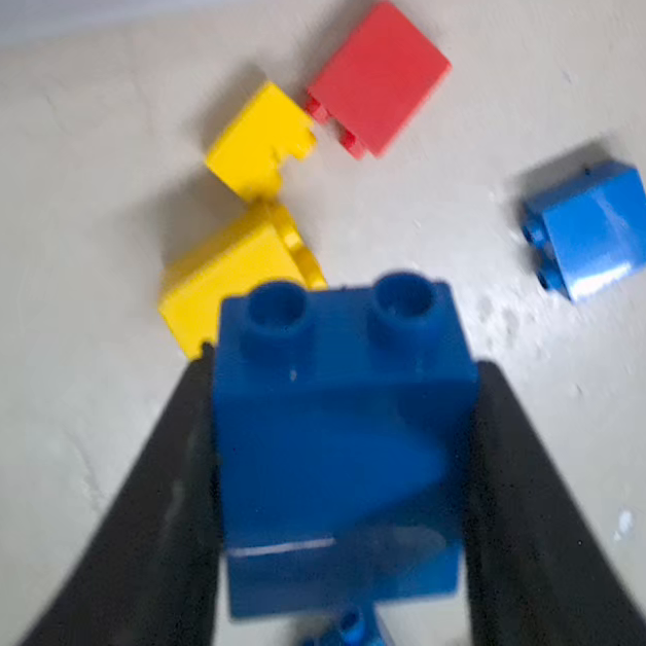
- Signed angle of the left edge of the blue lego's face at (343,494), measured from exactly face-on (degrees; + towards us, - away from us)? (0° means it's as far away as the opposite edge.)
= 7
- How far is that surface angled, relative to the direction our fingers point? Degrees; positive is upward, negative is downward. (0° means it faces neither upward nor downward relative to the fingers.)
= 10
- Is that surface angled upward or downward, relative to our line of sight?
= Downward.
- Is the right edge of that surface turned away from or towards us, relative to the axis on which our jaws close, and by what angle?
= 4° away from us.
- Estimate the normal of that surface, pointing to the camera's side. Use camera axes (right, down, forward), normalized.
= (0.05, 0.64, -0.77)
